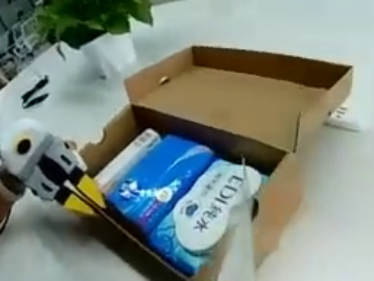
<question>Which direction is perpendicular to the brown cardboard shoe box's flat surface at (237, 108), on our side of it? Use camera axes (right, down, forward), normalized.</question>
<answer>[-0.24, -0.82, -0.52]</answer>
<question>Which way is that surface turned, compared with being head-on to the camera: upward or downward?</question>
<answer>up</answer>
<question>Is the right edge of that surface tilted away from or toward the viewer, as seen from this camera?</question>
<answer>toward</answer>
